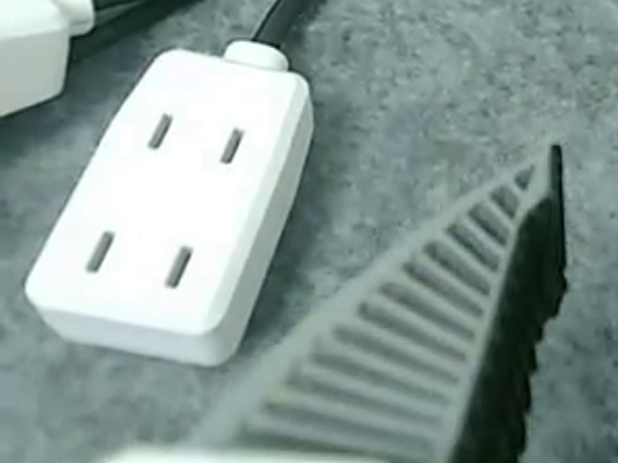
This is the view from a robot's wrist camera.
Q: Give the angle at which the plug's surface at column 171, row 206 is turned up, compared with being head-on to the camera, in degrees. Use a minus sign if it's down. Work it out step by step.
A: Normal (right, down, forward): [-0.07, -0.33, -0.94]
Result: 22
